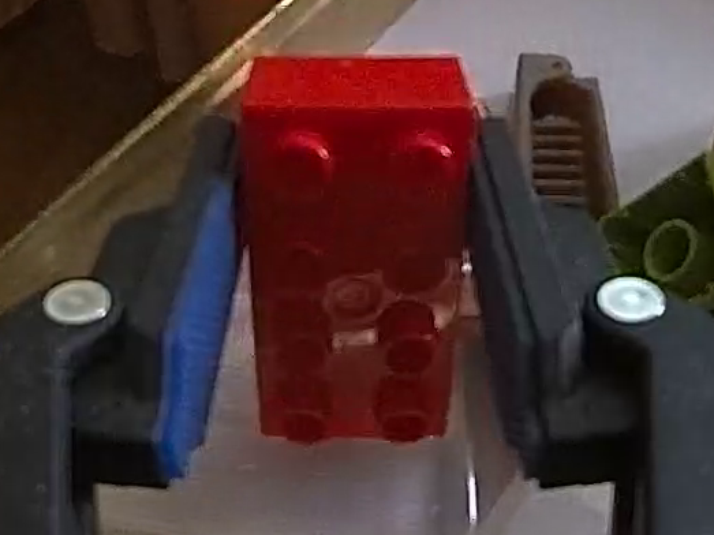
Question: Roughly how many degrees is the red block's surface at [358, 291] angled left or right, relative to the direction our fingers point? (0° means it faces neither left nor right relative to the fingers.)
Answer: 3 degrees left.

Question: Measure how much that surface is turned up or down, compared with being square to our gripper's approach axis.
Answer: 6 degrees up.

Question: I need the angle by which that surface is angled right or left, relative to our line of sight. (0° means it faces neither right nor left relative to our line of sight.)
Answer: 2 degrees left.

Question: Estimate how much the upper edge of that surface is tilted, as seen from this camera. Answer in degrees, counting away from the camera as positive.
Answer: -34

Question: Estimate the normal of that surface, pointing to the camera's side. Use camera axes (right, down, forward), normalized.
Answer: (-0.04, 0.53, -0.84)

